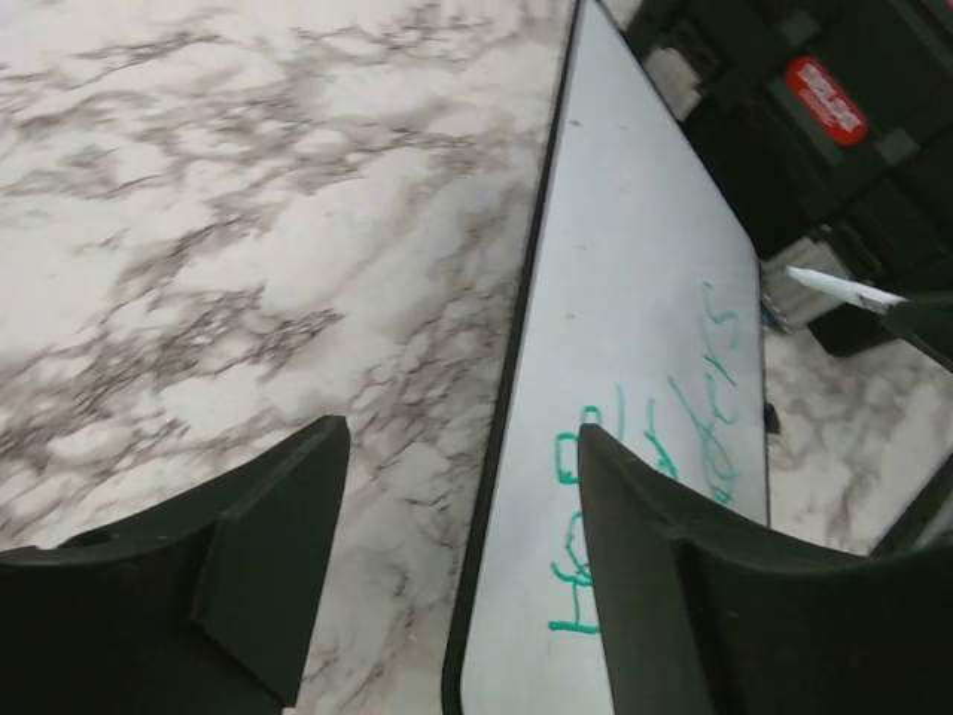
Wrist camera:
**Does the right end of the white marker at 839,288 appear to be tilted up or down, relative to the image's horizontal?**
down

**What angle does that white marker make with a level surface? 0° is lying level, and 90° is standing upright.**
30°

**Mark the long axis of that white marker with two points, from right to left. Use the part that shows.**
899,309 and 784,270

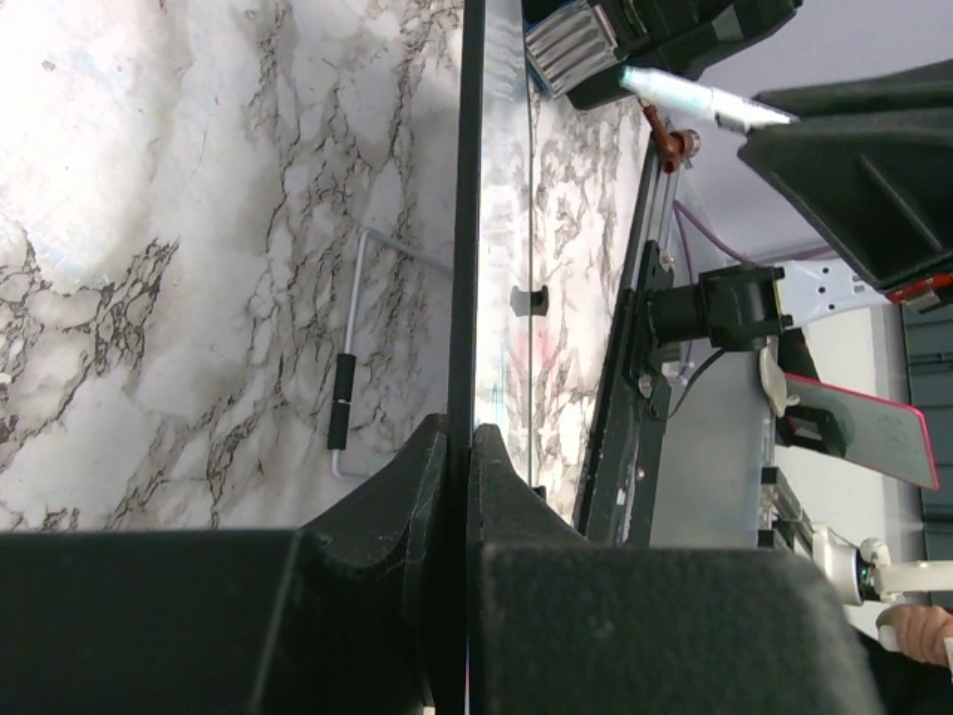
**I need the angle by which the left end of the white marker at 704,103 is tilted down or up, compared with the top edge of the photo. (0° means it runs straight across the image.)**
up by 17°

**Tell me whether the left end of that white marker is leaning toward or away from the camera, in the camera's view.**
toward the camera

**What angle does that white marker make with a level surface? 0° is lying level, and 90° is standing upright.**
39°

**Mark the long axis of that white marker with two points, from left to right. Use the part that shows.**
620,78 and 792,129

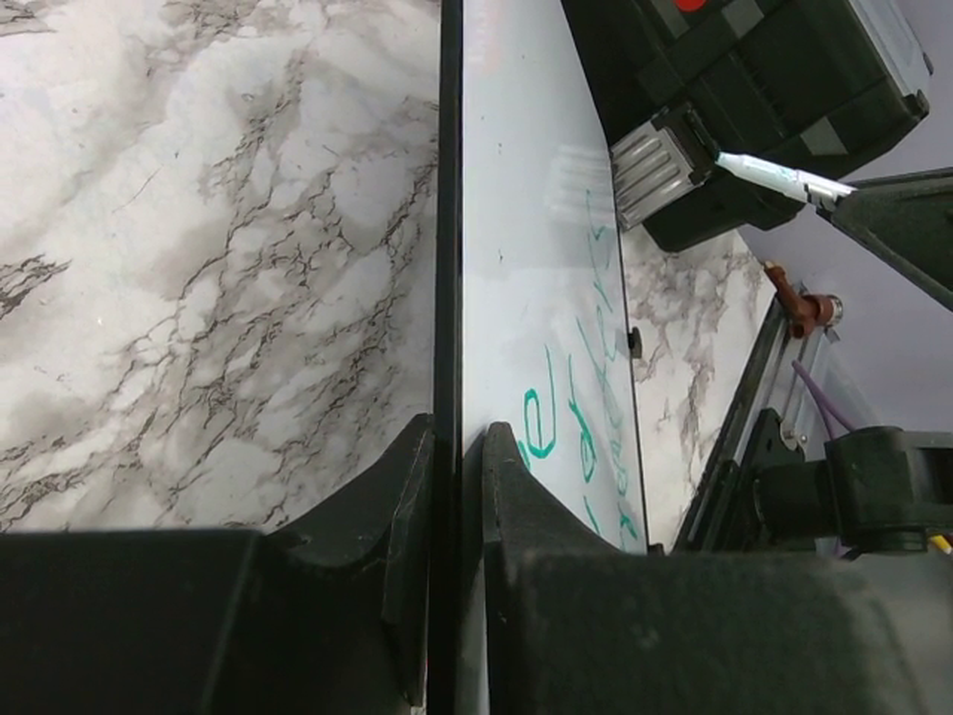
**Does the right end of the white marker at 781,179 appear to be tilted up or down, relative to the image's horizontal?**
down

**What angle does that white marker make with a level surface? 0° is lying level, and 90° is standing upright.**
30°

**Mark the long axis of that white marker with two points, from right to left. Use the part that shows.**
848,202 and 717,157

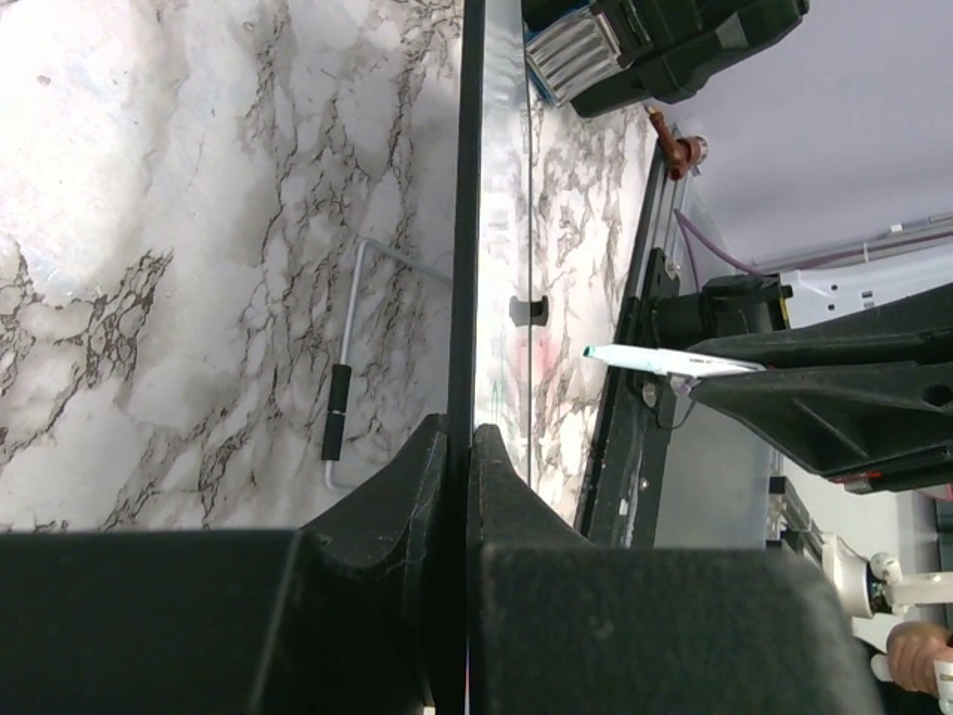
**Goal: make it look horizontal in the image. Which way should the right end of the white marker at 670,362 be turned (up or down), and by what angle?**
turn it up by 6°

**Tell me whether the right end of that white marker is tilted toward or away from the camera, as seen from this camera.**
away from the camera

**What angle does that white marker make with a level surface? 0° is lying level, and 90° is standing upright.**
43°

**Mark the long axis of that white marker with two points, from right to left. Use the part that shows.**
764,372 and 584,353

